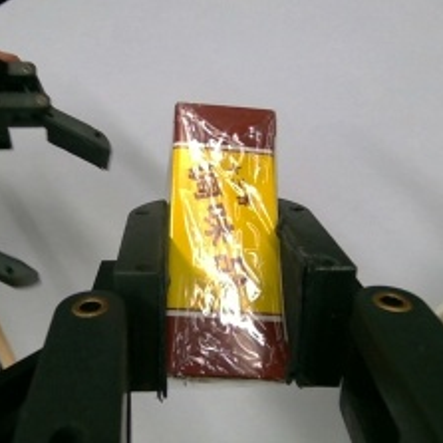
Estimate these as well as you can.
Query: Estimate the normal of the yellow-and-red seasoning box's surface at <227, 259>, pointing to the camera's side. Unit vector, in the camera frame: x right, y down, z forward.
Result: x=0.06, y=-0.33, z=-0.94
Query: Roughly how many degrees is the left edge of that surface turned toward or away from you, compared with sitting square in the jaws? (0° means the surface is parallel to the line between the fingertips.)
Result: Away by 2 degrees
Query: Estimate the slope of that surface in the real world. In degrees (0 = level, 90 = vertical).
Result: 12 degrees
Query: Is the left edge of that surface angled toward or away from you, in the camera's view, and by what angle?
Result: Toward by 4 degrees
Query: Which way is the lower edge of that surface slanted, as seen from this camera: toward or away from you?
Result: Toward
